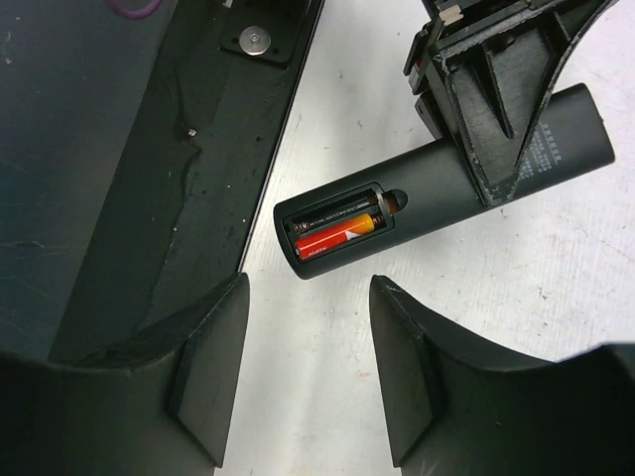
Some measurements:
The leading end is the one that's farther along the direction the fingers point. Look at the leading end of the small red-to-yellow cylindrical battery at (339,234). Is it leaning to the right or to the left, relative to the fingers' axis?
right

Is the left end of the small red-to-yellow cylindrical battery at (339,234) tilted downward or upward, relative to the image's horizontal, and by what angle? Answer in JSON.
{"direction": "down", "degrees": 23}

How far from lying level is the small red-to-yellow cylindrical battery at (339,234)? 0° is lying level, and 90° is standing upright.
5 degrees

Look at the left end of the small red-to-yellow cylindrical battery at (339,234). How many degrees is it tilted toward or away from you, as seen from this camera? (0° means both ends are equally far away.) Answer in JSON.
{"direction": "toward", "degrees": 3}

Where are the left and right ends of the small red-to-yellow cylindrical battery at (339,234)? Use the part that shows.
(296,253) and (382,216)

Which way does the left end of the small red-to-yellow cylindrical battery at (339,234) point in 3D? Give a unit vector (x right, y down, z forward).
[-0.92, 0.39, 0.00]

